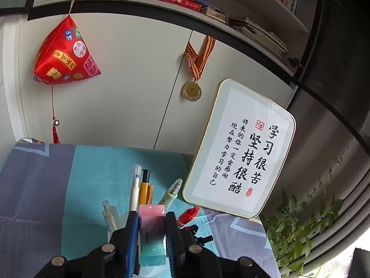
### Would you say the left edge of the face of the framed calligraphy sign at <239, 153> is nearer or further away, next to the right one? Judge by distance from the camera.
Nearer

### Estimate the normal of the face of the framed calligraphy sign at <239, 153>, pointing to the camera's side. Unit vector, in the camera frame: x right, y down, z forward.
[0.13, 0.13, -0.98]

